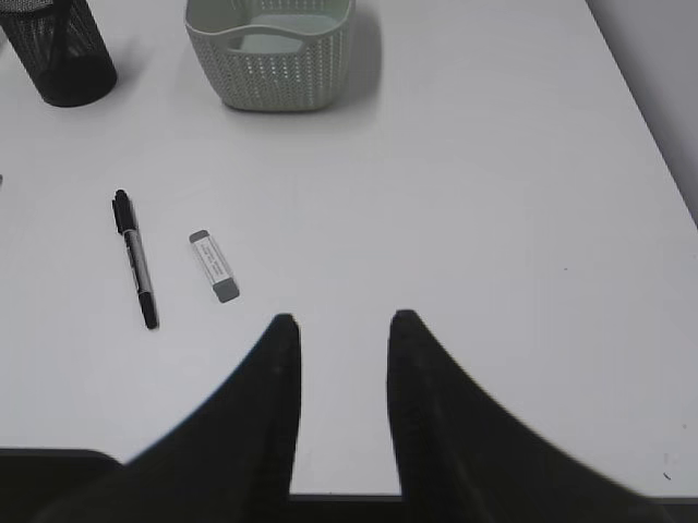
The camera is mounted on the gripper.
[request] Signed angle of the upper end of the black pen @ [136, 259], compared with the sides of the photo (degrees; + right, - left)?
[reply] -14
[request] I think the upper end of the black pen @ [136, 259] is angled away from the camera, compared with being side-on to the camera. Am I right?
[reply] Yep
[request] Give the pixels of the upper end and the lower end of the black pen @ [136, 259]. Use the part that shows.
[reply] [119, 190] and [154, 328]
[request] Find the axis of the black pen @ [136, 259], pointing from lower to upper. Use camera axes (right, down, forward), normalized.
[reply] (-0.41, -0.74, 0.54)
